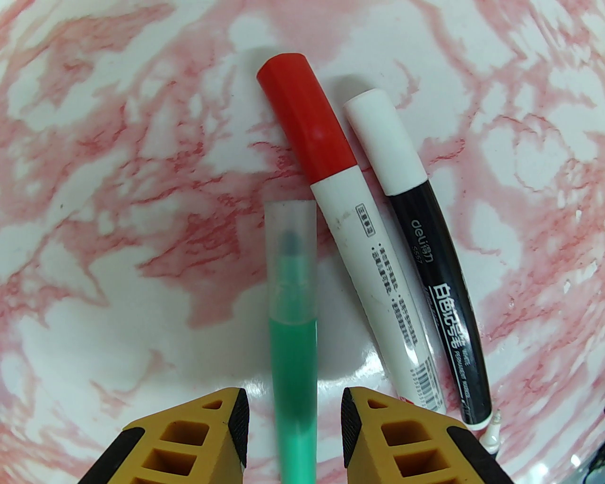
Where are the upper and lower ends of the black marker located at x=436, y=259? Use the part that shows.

x=360, y=94 and x=480, y=429

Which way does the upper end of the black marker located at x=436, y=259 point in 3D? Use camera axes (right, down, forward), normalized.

(-0.44, -0.89, -0.13)

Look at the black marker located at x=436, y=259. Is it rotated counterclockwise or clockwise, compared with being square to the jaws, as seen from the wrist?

CCW

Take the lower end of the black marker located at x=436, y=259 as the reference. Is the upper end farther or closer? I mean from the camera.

closer

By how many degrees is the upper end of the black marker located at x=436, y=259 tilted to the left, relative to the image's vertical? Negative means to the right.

20

